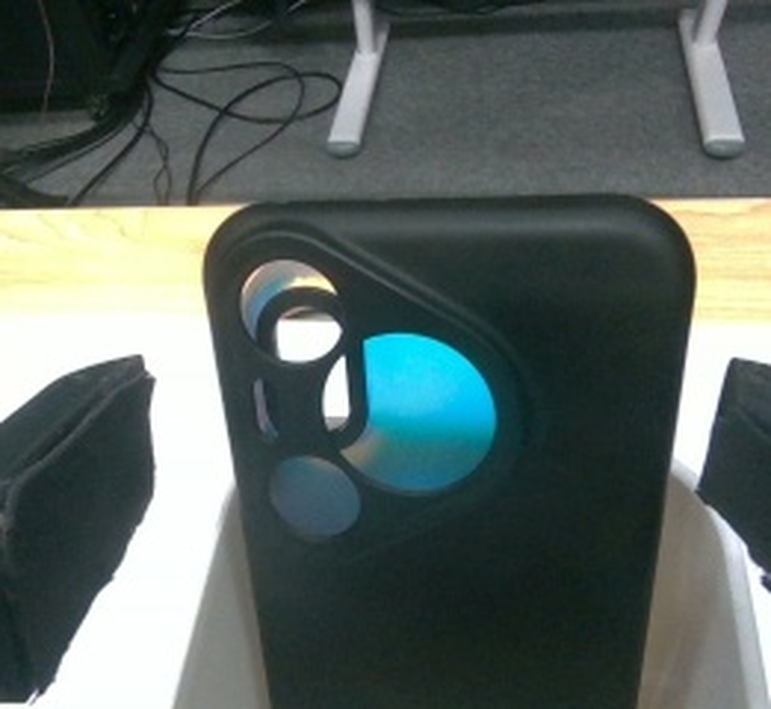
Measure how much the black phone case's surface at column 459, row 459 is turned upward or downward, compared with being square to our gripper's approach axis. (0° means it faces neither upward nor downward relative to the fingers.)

Downward by 2 degrees.

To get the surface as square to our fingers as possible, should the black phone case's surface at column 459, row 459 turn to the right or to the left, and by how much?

Turn it to the right by 7 degrees.

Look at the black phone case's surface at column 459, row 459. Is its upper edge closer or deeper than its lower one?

Closer.

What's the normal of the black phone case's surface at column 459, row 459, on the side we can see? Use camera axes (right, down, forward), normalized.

(-0.08, 0.32, -0.94)

